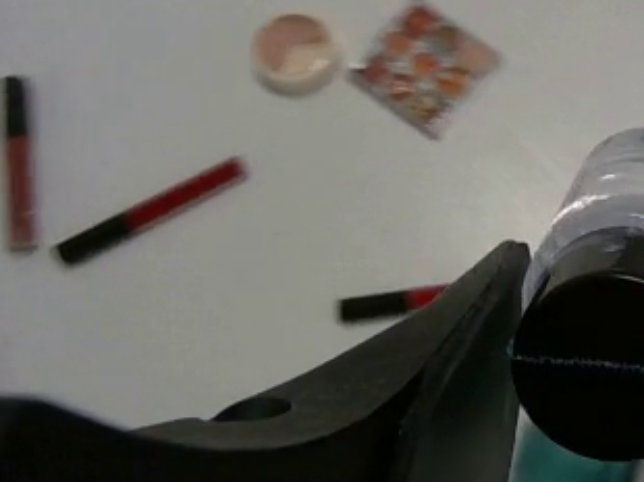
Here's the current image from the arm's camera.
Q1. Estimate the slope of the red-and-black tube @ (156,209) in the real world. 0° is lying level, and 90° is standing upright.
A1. 1°.

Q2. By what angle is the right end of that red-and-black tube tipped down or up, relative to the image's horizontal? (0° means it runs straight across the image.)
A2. Up by 27°.

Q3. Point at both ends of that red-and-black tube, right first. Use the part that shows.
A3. (243,164) and (60,259)

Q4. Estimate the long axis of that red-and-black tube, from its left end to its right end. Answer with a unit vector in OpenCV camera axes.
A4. x=0.86, y=-0.51, z=-0.07

